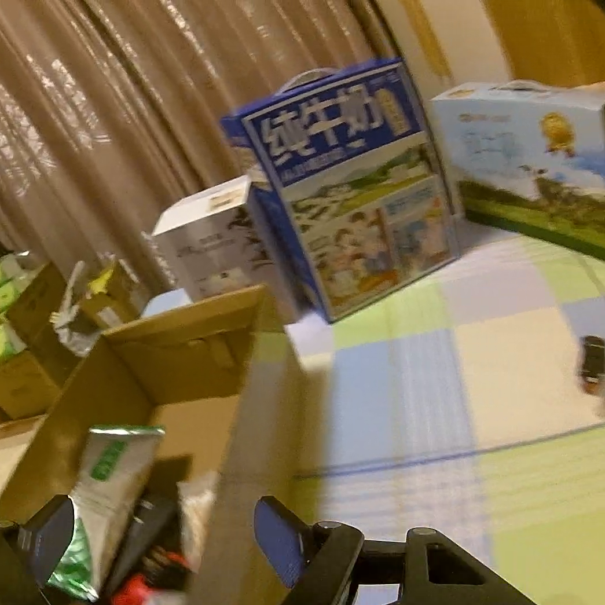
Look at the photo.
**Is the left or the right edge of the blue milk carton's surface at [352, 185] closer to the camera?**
left

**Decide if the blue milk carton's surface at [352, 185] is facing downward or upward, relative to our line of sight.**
down

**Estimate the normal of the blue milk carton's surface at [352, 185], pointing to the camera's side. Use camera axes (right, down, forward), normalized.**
(0.35, 0.39, -0.85)

